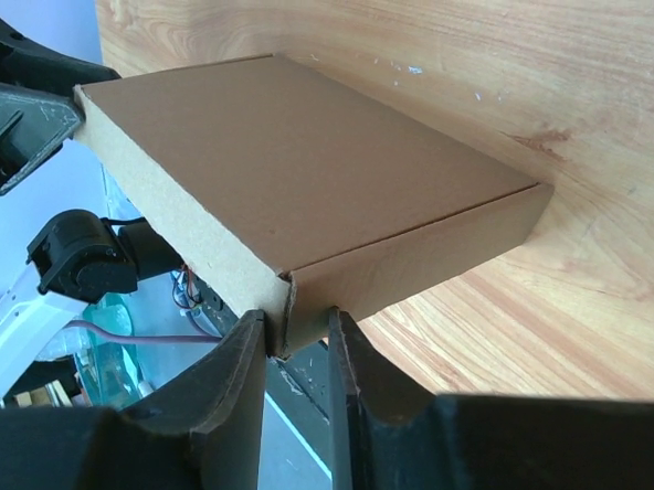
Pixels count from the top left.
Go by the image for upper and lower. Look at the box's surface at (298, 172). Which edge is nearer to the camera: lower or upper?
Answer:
Lower
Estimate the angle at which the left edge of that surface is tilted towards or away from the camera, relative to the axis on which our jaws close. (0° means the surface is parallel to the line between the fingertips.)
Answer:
5 degrees towards
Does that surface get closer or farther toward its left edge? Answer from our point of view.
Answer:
Closer
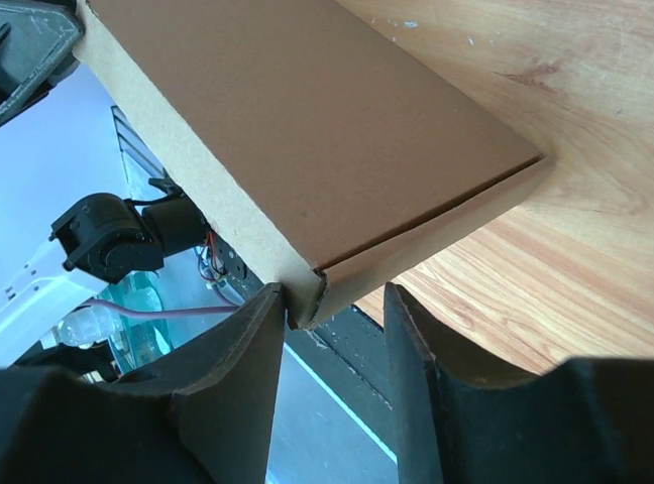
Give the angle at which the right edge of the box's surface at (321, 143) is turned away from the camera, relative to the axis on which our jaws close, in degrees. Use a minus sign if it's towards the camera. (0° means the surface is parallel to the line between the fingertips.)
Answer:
12
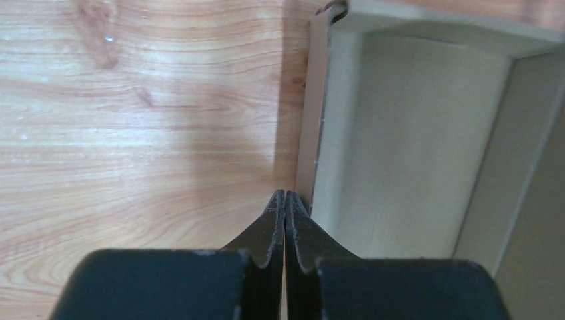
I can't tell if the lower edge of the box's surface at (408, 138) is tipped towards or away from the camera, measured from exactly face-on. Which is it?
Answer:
Away
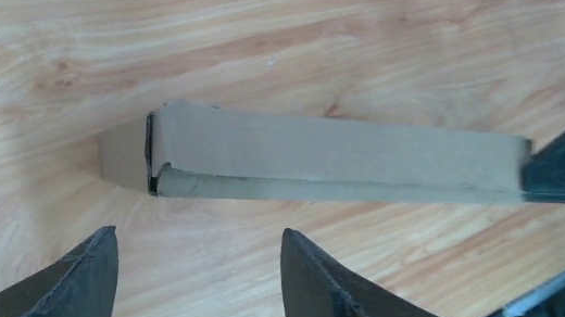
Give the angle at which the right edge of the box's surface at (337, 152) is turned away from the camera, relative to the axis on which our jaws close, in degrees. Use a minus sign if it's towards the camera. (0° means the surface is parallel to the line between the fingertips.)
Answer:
21
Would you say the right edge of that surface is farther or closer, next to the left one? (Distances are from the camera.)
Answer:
Farther
